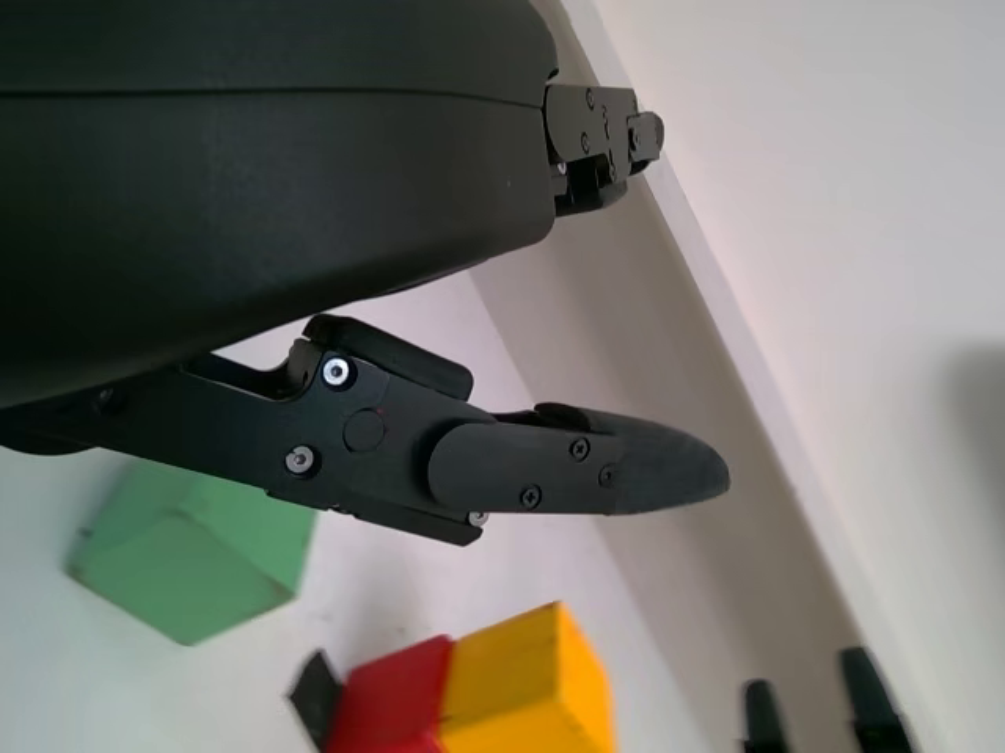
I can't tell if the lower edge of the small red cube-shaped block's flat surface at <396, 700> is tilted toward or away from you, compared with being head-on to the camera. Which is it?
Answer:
toward me
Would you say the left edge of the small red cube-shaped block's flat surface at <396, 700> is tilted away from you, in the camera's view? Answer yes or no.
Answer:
yes
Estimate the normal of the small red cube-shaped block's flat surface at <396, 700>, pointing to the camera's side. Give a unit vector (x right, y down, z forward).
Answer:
(-0.54, -0.74, -0.39)
